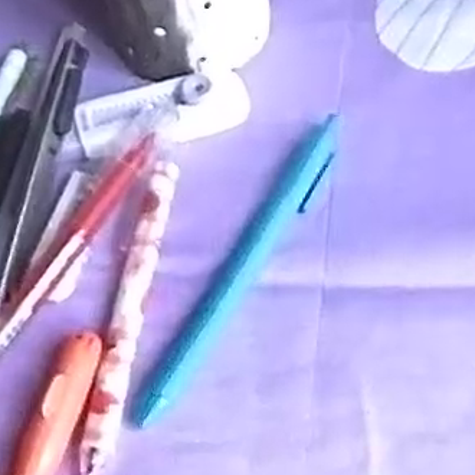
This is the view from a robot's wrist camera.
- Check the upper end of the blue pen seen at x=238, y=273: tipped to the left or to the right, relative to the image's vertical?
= right
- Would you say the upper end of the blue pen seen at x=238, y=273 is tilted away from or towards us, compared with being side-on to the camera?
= away
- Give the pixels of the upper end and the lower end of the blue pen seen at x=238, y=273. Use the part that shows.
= x=338, y=116 and x=133, y=424
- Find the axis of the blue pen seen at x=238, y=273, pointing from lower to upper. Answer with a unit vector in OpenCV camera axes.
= (0.50, -0.79, 0.37)
